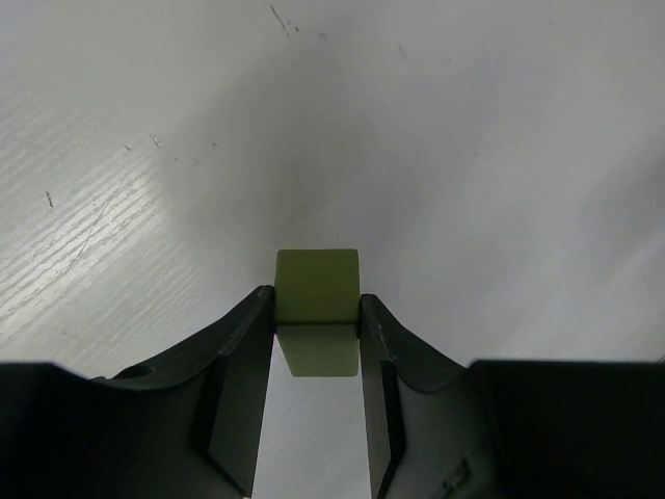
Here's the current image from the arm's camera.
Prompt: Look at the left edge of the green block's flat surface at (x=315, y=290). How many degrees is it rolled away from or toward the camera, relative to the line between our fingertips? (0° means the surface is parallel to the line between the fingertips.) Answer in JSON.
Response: {"direction": "away", "degrees": 1}

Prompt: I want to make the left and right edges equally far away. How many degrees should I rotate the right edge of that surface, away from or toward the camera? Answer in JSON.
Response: {"turn": "away", "degrees": 4}

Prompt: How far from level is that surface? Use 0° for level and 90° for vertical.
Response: 51 degrees

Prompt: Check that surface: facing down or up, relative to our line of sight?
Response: up

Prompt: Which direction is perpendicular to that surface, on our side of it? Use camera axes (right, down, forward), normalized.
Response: x=-0.02, y=-0.52, z=-0.85

